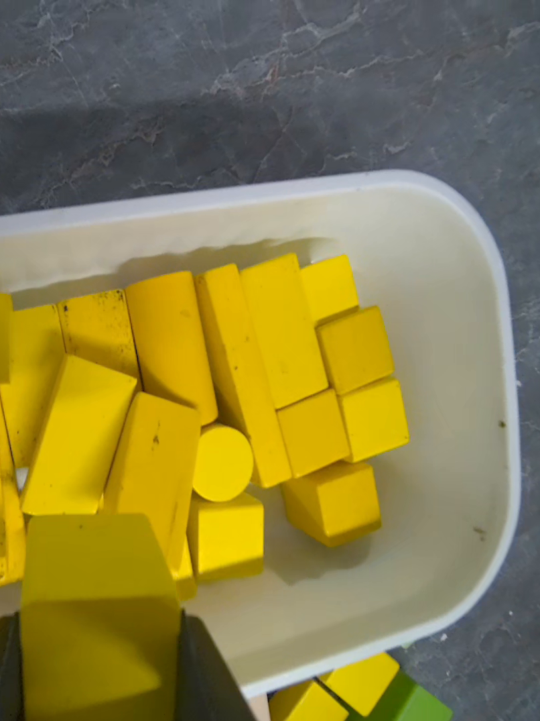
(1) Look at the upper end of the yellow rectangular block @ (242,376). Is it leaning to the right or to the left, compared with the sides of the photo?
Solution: left
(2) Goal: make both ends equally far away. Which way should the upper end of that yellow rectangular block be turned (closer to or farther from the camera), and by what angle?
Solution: turn it farther from the camera by 10 degrees
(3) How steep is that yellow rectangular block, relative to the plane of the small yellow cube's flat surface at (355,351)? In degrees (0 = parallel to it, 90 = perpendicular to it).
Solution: 0 degrees
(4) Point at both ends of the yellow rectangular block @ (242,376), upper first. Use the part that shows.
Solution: (209,270) and (275,485)
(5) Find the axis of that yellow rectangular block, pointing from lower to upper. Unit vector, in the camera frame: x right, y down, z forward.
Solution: x=-0.29, y=-0.95, z=-0.15
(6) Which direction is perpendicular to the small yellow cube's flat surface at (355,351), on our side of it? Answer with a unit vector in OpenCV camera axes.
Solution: x=0.49, y=-0.01, z=-0.87
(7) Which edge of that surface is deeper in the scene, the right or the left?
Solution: right
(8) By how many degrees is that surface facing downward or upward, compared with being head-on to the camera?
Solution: up by 2 degrees
